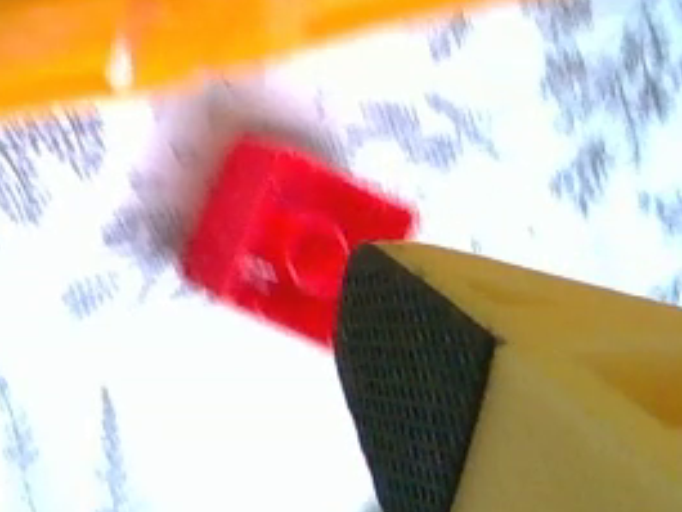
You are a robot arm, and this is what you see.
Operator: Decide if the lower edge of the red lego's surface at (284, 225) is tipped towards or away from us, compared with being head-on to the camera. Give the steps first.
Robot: Normal (right, down, forward): (0.53, 0.20, -0.82)
Result: Away from us.
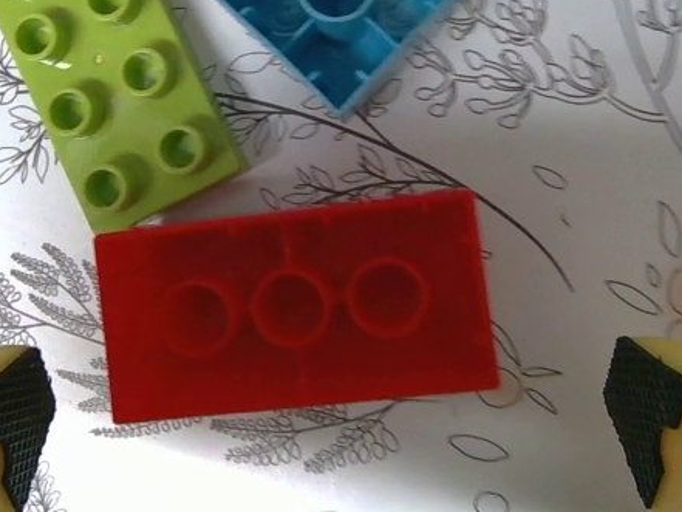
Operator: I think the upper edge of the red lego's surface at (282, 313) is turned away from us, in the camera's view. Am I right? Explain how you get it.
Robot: Normal (right, down, forward): (-0.05, 0.12, -0.99)
Result: Nope.
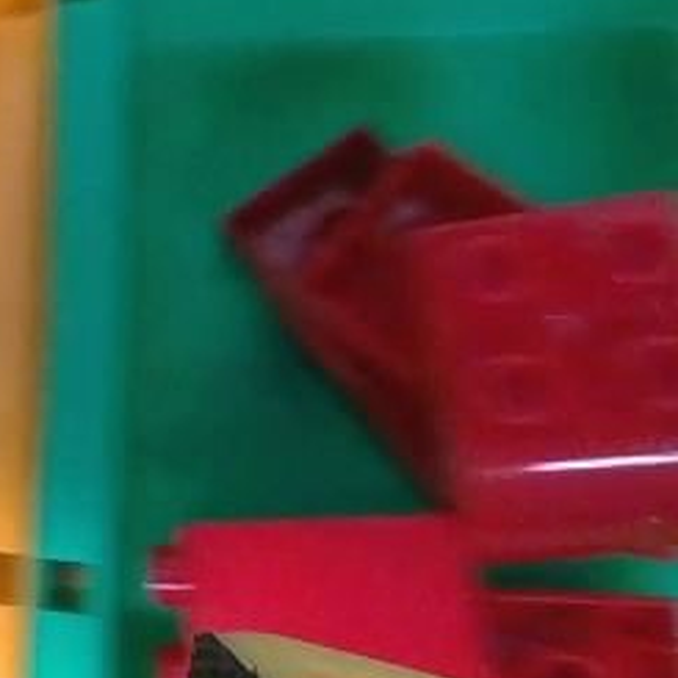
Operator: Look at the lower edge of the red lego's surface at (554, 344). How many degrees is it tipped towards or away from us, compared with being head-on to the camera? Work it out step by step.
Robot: Normal (right, down, forward): (0.01, -0.07, -1.00)
Result: 4 degrees towards us.
